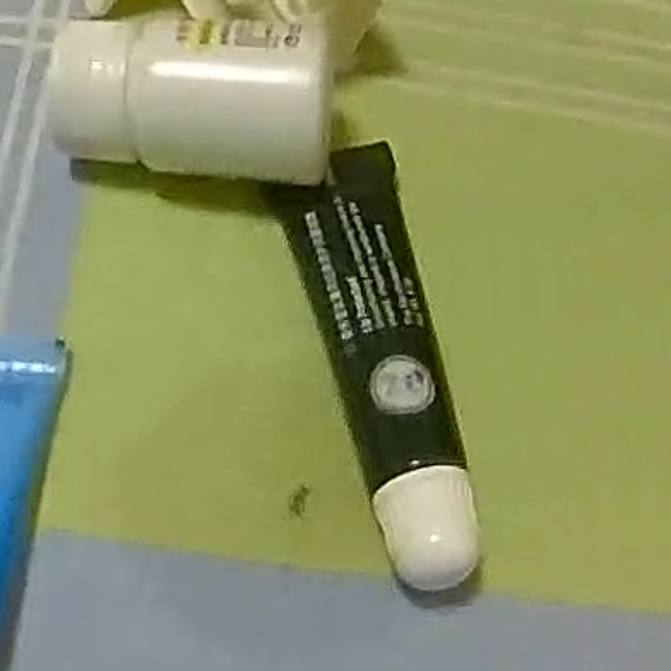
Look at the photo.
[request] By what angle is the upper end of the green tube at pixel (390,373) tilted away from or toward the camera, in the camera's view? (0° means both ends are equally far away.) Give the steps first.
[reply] Ends: upper (324,153); lower (446,595)
Axis, lower to upper (right, down, forward): x=-0.21, y=-0.80, z=0.56
Result: away by 33 degrees
